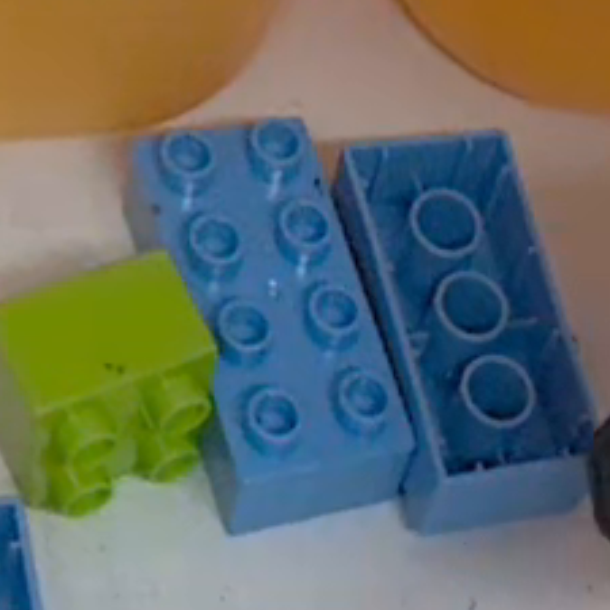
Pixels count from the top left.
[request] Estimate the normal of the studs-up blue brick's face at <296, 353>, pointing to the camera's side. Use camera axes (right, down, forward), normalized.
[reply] (0.15, -0.53, -0.83)
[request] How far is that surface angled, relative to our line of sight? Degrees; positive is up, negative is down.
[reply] 31
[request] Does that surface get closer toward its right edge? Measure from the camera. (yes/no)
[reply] No
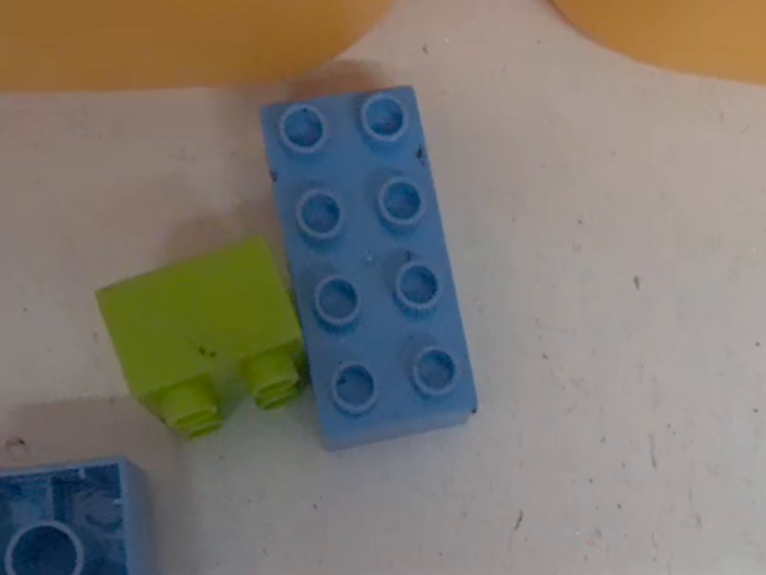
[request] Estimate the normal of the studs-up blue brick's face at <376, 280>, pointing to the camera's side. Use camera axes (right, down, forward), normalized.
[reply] (0.05, -0.28, -0.96)
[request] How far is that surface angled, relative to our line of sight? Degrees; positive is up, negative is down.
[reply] 16
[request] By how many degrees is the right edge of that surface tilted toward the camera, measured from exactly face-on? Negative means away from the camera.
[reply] -2
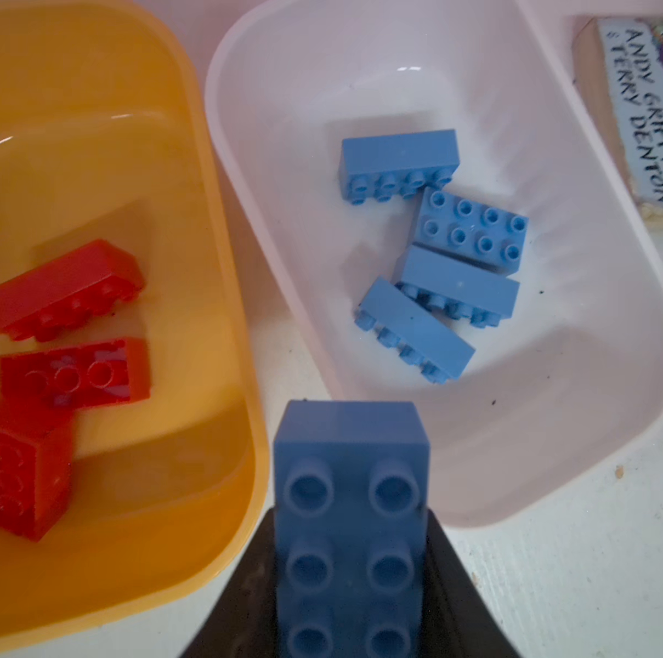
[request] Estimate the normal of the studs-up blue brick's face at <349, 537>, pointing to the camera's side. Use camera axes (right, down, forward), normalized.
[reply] (-0.04, 0.15, -0.99)
